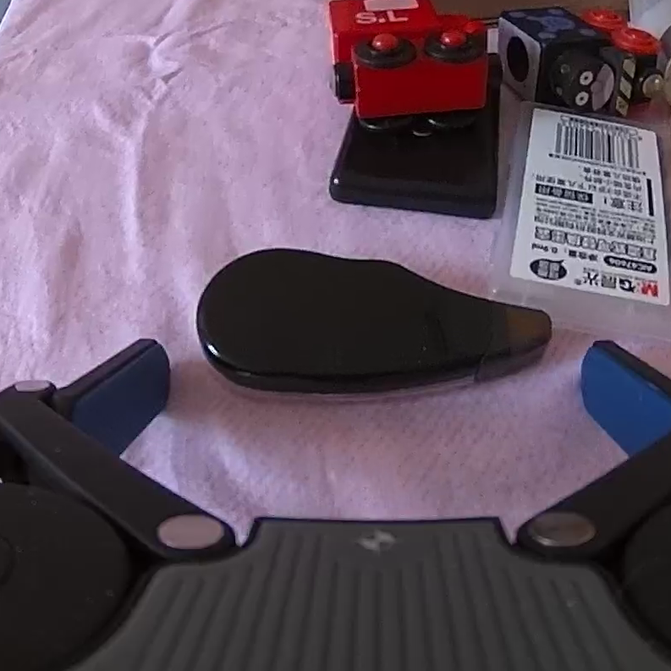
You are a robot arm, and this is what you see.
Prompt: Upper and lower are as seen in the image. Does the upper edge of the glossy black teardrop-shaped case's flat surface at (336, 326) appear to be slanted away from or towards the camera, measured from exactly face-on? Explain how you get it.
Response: Normal (right, down, forward): [-0.03, -0.55, -0.83]
Result: away

